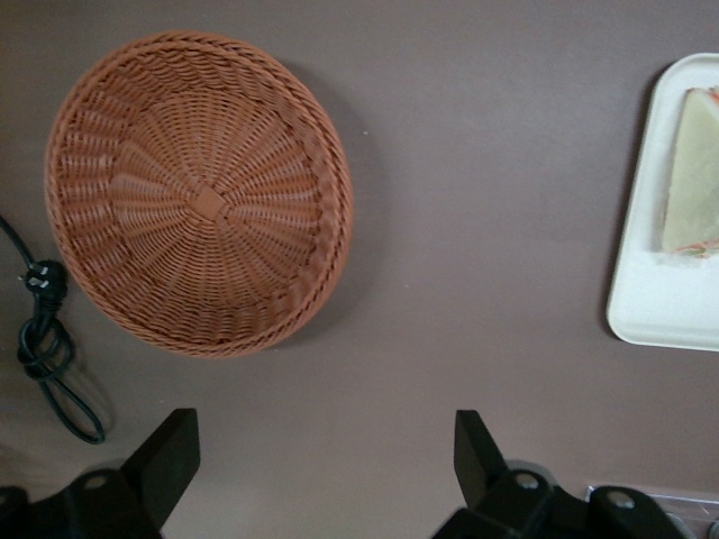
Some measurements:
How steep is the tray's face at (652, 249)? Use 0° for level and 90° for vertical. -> 1 degree
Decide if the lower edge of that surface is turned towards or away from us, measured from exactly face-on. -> away
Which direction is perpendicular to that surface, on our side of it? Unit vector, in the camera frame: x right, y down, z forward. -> (-0.09, 0.22, -0.97)
